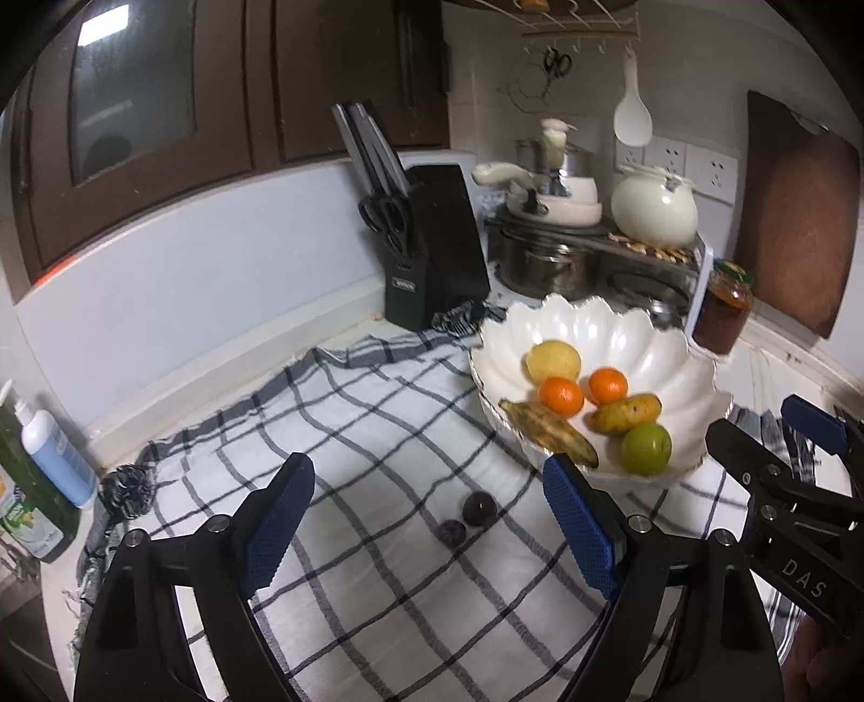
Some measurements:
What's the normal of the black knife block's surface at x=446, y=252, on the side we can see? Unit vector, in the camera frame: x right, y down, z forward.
x=0.72, y=0.35, z=-0.60

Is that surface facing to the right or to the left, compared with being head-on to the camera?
Right

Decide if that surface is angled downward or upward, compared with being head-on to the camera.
Down

